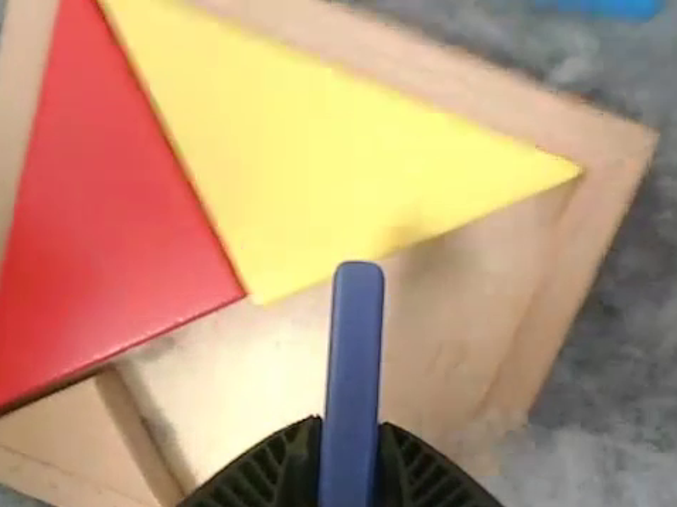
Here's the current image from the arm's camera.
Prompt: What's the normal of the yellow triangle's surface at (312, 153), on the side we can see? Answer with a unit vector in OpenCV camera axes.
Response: [-0.17, 0.09, -0.98]

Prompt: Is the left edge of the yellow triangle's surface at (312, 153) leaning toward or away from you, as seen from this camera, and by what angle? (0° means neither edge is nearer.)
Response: away from me by 12°

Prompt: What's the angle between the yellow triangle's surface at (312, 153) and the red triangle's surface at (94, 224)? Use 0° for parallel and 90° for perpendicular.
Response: 8°

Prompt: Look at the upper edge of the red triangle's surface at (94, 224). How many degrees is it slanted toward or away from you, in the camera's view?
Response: toward me by 1°

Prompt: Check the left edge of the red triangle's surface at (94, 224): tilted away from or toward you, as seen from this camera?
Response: away from me

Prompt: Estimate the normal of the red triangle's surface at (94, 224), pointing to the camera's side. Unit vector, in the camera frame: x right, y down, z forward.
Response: [-0.29, 0.03, -0.96]

